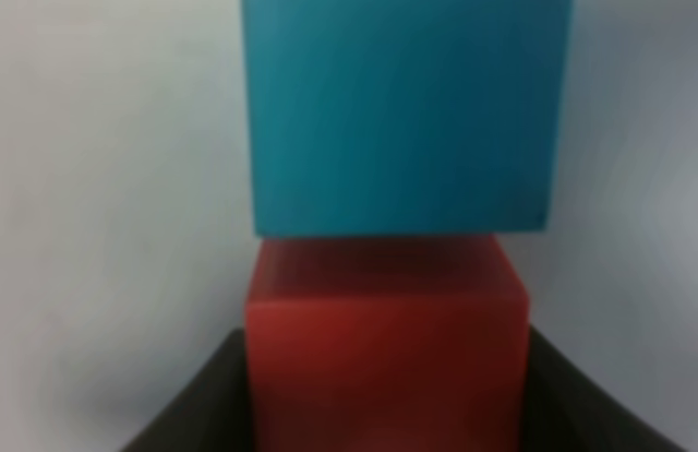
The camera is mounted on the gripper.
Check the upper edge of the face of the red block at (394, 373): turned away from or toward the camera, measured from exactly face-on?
Toward
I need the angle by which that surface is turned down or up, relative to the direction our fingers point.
10 degrees up
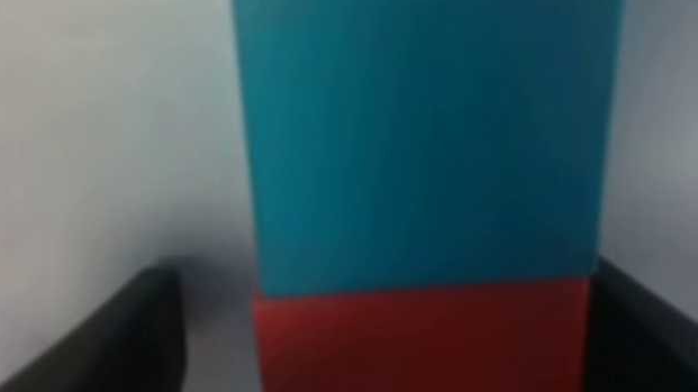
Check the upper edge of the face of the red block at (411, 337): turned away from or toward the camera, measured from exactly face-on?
Toward
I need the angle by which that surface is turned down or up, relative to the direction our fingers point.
0 degrees
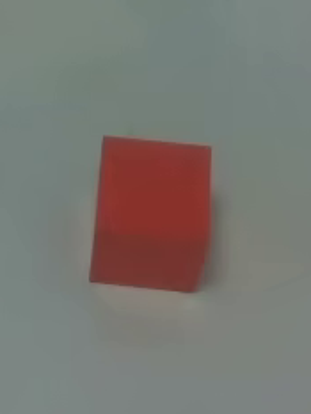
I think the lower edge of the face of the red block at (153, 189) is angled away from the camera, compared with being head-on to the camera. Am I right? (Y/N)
N
